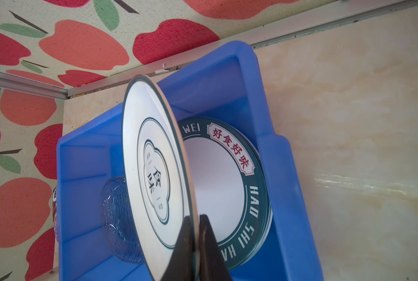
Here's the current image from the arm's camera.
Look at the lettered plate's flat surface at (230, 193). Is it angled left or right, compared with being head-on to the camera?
left
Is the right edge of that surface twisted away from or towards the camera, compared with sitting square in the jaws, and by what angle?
towards the camera by 33 degrees
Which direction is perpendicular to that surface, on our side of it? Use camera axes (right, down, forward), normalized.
x=-0.46, y=-0.01, z=-0.89
